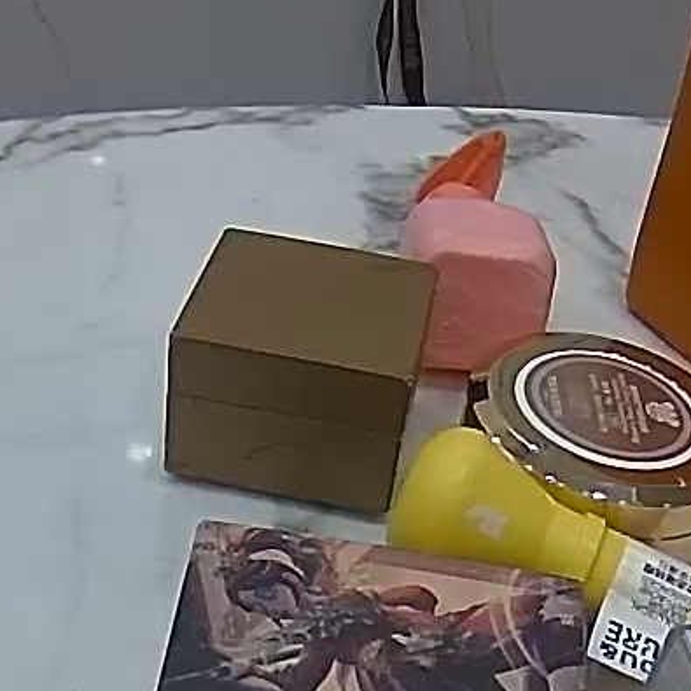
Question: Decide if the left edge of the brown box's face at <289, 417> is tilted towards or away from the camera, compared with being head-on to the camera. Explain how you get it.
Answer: Normal (right, down, forward): [-0.17, 0.50, -0.85]
Result: away from the camera

